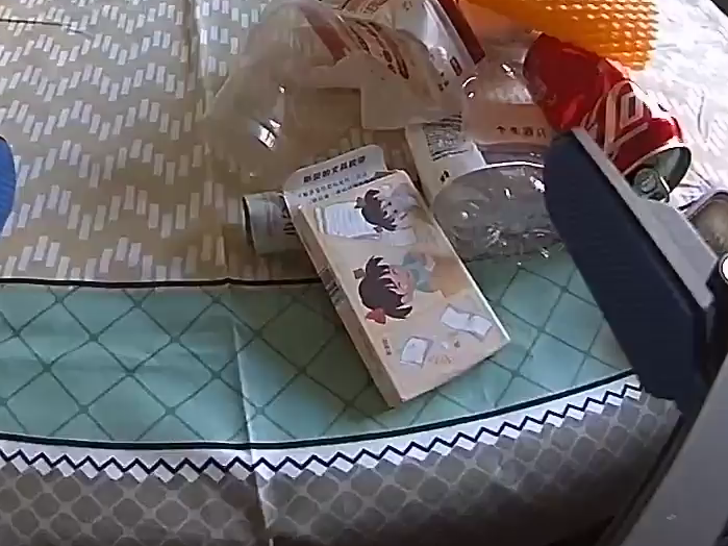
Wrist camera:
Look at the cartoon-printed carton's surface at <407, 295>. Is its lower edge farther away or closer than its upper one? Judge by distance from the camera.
Closer.
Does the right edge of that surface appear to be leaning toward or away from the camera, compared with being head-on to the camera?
Away from the camera.
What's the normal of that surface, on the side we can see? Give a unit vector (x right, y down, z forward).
[0.24, -0.33, -0.91]
